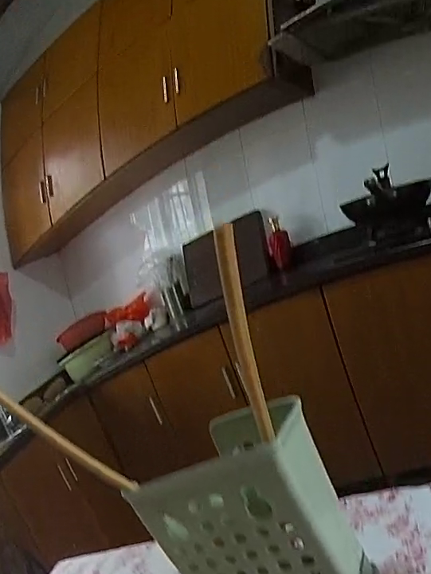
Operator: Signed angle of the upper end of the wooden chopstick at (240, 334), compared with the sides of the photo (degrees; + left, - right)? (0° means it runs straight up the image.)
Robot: 12
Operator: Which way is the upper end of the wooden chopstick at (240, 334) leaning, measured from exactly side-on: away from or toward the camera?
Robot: Toward the camera
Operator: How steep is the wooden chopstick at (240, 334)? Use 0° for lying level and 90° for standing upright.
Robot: 61 degrees
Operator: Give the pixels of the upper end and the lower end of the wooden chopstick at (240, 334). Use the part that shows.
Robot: (223, 224) and (269, 443)
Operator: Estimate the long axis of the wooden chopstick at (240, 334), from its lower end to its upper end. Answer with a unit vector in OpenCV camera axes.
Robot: x=-0.22, y=-0.85, z=-0.48
